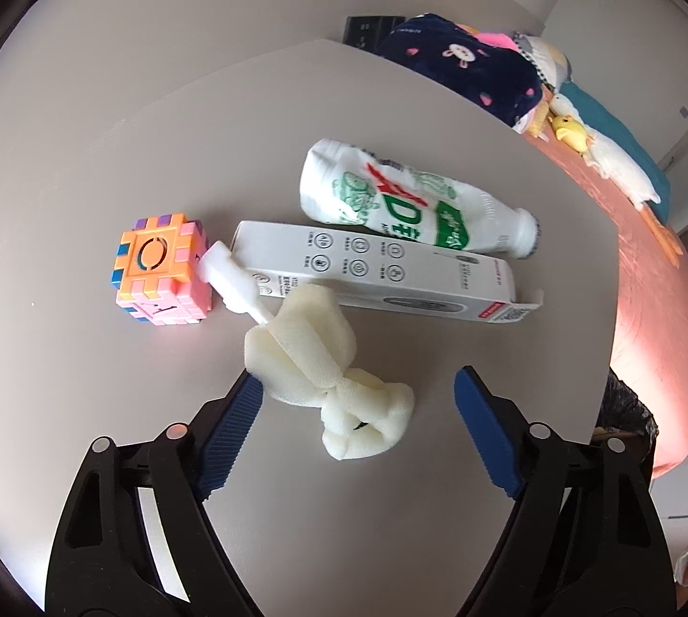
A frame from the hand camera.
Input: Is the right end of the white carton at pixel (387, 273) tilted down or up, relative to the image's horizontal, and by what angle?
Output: Down by 10 degrees.
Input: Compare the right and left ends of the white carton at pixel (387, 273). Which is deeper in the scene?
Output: The right end.
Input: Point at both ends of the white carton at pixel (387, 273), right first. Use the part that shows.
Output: (541, 304) and (230, 249)
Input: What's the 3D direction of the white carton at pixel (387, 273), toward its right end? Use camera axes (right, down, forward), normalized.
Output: [0.98, 0.14, 0.12]
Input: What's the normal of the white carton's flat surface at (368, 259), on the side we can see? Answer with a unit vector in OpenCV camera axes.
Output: [0.13, -0.29, -0.95]
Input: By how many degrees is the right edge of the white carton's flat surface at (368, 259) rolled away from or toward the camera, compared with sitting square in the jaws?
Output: Away from the camera by 10 degrees.
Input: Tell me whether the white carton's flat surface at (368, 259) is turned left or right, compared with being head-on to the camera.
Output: Right.
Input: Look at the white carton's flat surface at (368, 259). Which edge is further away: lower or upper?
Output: The upper edge.
